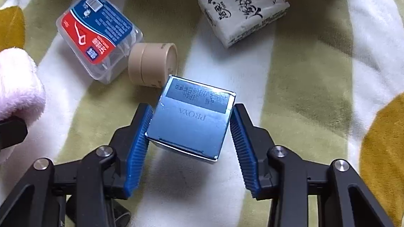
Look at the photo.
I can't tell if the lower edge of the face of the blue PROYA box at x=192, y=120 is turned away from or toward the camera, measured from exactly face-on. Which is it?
toward
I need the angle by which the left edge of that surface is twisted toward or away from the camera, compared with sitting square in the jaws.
away by 3 deg
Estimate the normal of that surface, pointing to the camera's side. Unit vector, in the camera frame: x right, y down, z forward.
[0.00, -0.29, -0.96]
